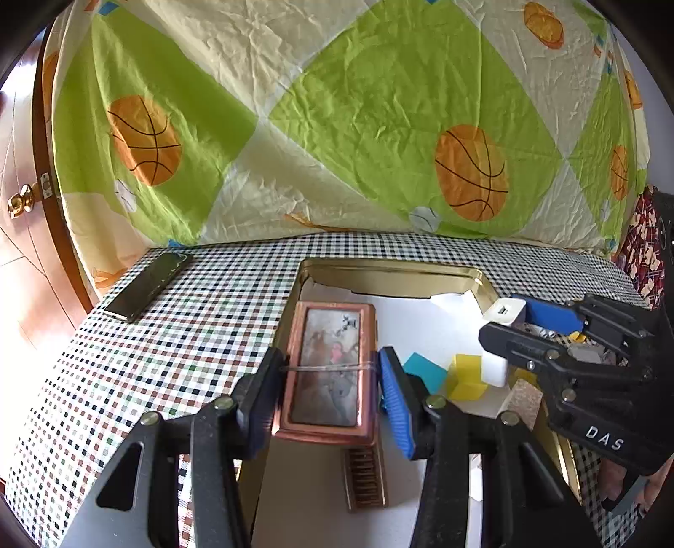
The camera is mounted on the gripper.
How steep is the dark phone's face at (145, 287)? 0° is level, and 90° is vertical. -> 2°
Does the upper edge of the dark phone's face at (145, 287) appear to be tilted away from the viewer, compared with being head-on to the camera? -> Yep
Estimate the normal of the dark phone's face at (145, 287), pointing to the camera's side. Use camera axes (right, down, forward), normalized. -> (0.02, -0.83, -0.56)
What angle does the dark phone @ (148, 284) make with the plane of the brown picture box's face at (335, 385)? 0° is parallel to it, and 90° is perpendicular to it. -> 9°
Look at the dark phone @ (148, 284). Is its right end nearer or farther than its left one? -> Farther
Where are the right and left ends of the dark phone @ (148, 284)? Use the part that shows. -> (186, 248) and (112, 322)
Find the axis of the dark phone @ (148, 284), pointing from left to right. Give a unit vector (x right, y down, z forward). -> (0.18, -0.56, 0.81)
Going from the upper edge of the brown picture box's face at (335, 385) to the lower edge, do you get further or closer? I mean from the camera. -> Closer
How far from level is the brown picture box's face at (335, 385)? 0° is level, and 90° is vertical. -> 11°
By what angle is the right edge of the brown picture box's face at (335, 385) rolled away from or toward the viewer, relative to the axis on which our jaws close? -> Toward the viewer by 1°
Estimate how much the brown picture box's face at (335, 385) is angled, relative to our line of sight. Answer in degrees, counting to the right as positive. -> 1
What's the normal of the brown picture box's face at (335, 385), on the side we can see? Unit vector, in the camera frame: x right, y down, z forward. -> (0.01, -0.73, -0.69)
